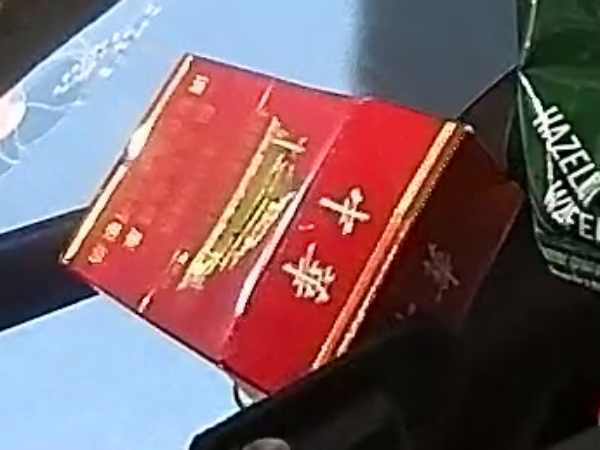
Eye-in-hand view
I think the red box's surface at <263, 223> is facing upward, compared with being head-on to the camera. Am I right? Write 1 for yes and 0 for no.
1
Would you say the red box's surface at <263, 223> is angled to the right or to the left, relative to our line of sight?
To the left
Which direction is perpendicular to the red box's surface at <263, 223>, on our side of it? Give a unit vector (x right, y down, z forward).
x=-0.61, y=-0.47, z=-0.63
